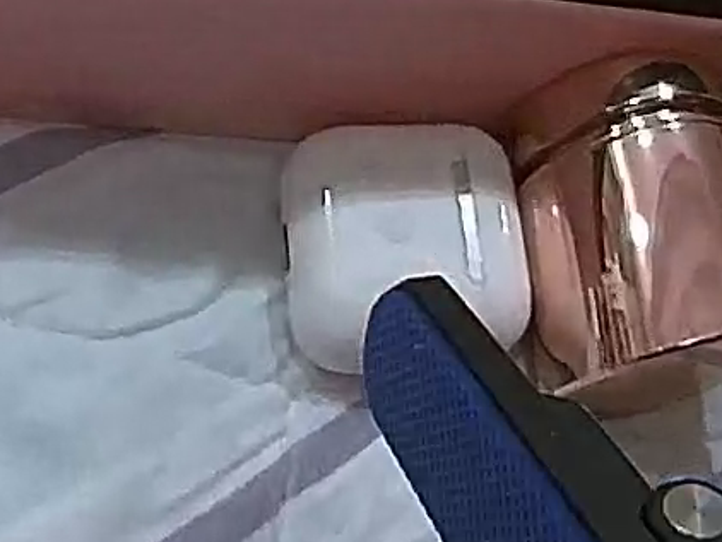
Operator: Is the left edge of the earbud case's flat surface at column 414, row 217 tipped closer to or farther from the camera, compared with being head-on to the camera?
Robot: closer
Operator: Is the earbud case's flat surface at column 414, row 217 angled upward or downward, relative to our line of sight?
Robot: up
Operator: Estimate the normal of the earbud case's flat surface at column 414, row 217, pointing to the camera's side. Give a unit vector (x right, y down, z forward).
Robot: x=0.28, y=-0.30, z=-0.91
